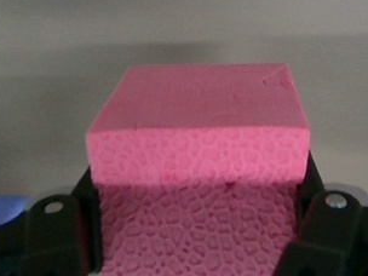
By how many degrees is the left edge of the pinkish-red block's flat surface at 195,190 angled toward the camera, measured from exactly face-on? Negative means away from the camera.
-3
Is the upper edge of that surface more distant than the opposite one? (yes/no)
No
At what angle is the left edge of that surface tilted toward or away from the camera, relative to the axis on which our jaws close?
1° toward the camera
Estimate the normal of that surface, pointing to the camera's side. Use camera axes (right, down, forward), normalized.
x=-0.08, y=0.37, z=-0.93
